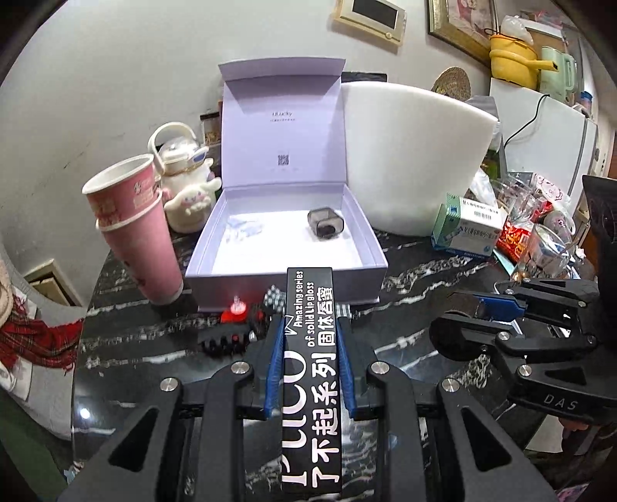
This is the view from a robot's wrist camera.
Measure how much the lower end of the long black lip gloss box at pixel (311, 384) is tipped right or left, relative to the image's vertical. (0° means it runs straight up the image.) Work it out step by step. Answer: Ends: lower (316, 497); upper (305, 267)
Result: 3° right
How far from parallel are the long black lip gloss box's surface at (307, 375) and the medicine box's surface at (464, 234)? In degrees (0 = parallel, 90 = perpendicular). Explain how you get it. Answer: Normal (right, down, forward): [-0.01, -0.66, -0.75]
Other normal: [-0.24, 0.60, -0.76]
Result: 80°
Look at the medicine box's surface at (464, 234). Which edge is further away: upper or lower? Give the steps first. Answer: Normal (right, down, forward): [-0.24, 0.60, -0.76]
Result: the lower edge
